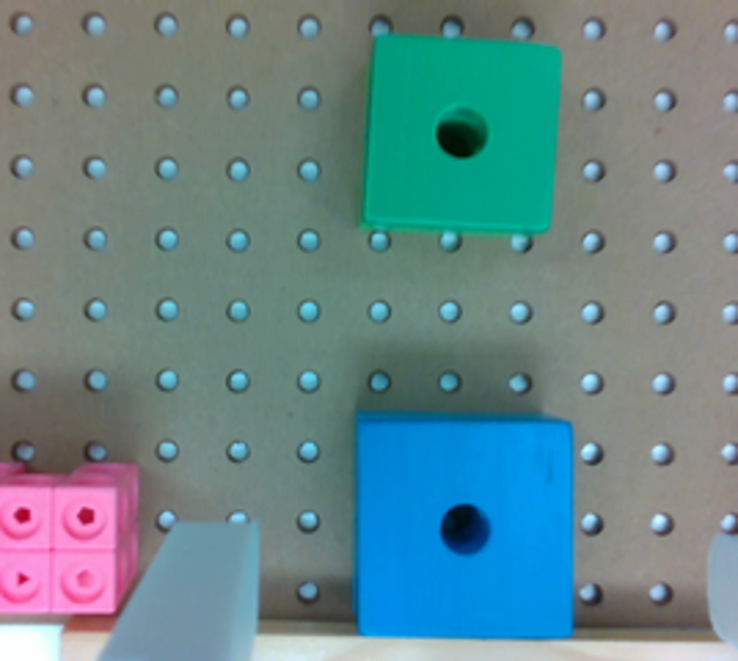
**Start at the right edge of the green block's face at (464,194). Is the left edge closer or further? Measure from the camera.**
Closer

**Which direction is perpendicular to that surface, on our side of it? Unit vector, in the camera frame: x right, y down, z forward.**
(0.10, 0.01, -1.00)

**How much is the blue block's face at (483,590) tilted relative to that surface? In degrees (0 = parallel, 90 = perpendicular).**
2 deg

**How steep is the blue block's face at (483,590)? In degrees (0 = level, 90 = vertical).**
2 deg

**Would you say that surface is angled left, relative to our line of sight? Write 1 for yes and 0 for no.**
0

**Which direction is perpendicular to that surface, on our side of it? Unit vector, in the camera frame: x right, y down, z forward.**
(0.11, 0.04, -0.99)

